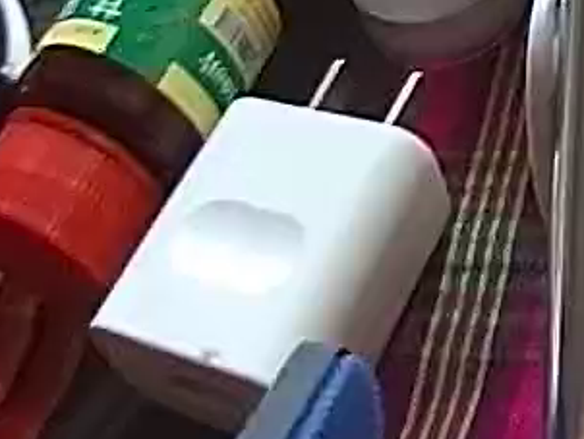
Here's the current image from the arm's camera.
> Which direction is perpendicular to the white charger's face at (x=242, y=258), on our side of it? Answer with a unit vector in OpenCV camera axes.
x=-0.33, y=-0.60, z=-0.73
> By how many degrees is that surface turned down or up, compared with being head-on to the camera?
38 degrees up
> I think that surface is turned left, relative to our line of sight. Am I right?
yes
